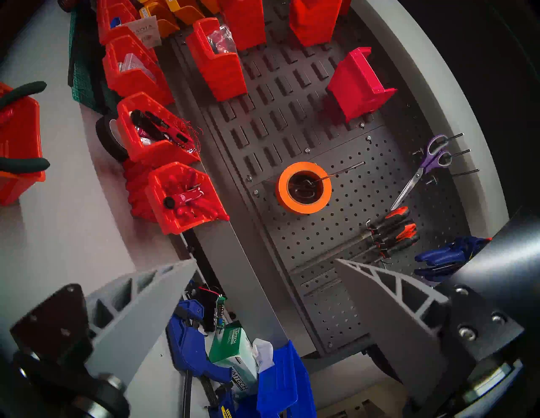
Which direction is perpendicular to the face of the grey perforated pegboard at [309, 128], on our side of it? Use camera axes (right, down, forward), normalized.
x=0.00, y=0.01, z=-1.00
